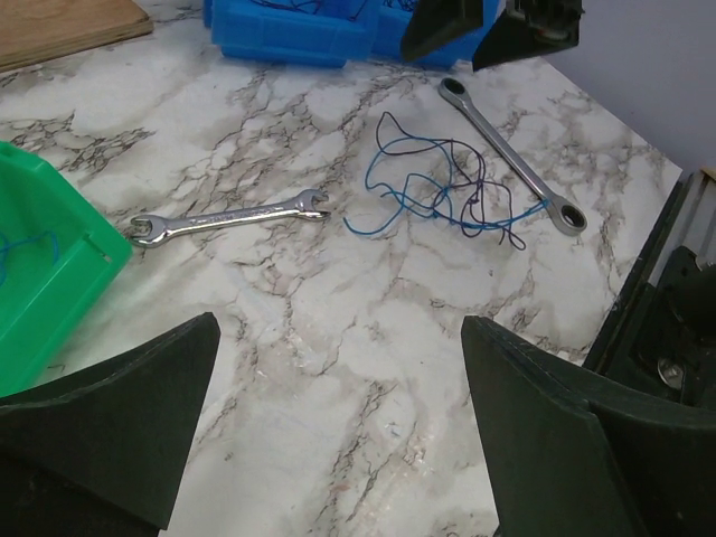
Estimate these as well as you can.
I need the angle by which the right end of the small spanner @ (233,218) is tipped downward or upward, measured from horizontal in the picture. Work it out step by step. Ends: right (328,202); left (129,235)
Result: up by 9°
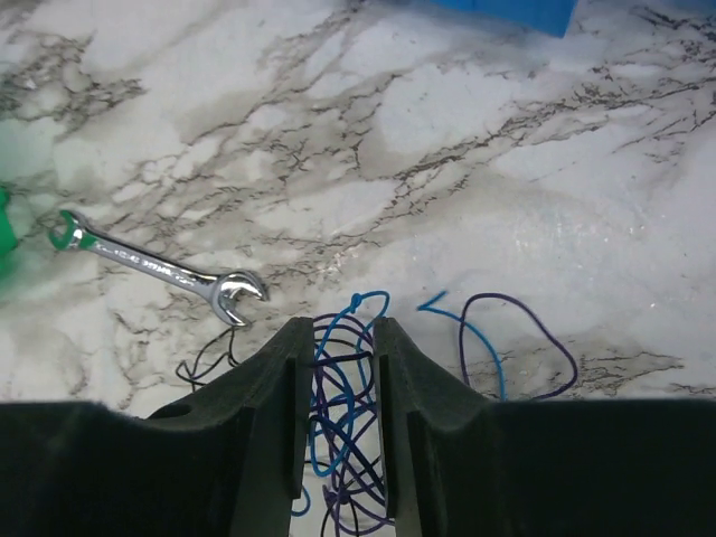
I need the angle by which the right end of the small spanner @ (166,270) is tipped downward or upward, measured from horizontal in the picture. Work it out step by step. Ends: right (263,308); left (52,226)
Result: down by 21°
